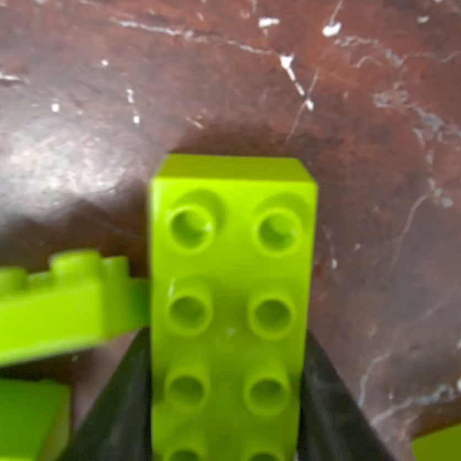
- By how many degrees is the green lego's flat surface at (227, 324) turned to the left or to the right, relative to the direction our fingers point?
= 1° left
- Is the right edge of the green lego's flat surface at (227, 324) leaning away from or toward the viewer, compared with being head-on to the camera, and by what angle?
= 1° away
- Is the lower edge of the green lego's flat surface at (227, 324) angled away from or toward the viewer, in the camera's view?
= Away
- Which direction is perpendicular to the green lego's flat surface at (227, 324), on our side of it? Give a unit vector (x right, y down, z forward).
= [0.02, 0.32, -0.95]
